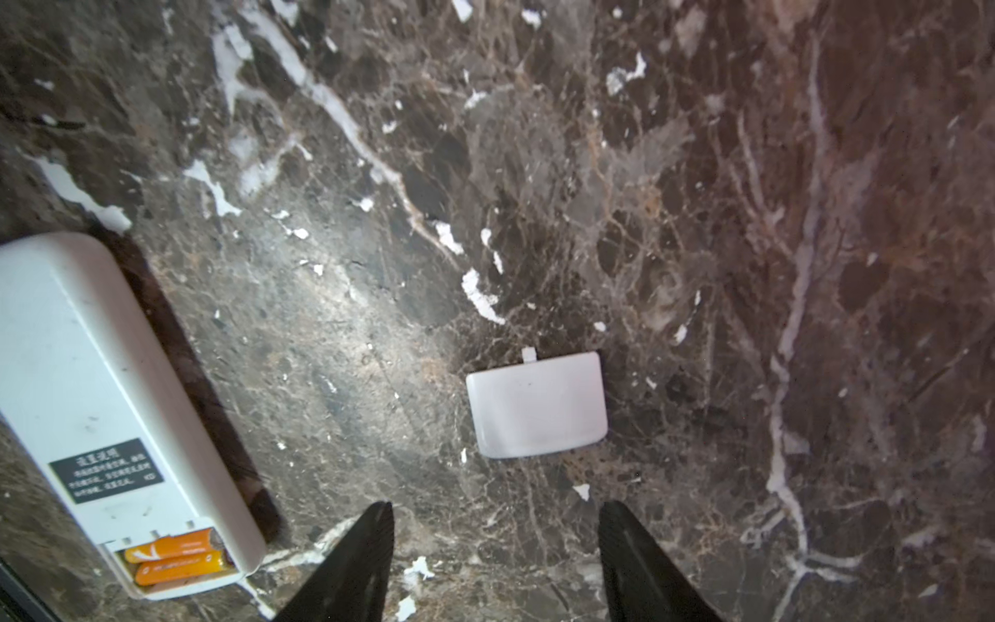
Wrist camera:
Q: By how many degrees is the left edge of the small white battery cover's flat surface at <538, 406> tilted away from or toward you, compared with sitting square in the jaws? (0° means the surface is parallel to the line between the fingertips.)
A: Away from me by 3°.
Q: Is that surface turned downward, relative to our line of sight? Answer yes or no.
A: Yes.
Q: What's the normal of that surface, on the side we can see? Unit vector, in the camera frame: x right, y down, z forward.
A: x=-0.03, y=0.17, z=-0.98
